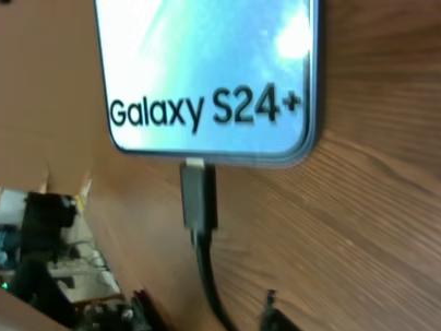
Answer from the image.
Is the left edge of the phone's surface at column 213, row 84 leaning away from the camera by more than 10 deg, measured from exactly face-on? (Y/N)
Y
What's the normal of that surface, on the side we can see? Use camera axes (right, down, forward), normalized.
(-0.54, 0.11, -0.83)
